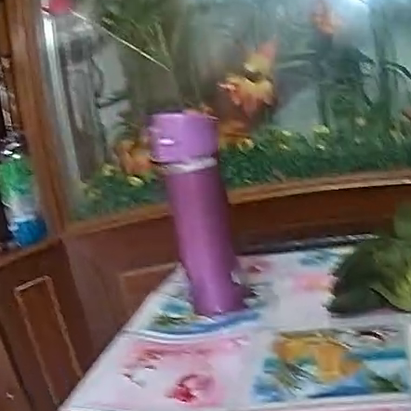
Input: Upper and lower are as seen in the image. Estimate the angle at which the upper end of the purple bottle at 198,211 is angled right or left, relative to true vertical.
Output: 1° left
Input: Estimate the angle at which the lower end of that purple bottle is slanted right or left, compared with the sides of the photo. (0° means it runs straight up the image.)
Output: 11° right
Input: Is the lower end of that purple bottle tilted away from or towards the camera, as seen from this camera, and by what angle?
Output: 11° away
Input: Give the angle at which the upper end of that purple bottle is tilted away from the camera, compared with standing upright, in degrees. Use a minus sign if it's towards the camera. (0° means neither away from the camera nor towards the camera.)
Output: -1
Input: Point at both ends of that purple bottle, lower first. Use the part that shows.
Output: 221,315 and 179,108
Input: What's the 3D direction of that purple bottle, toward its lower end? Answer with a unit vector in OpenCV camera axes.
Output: (0.21, 0.96, 0.17)
